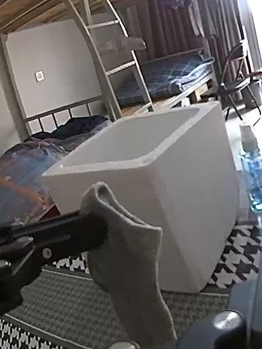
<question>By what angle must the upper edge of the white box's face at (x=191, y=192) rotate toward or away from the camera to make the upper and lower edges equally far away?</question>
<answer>turn it toward the camera by 3 degrees</answer>
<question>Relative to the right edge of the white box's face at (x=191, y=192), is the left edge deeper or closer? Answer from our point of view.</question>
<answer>closer</answer>
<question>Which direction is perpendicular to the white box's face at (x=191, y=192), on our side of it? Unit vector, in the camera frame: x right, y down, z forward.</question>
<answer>x=0.76, y=-0.04, z=-0.64</answer>
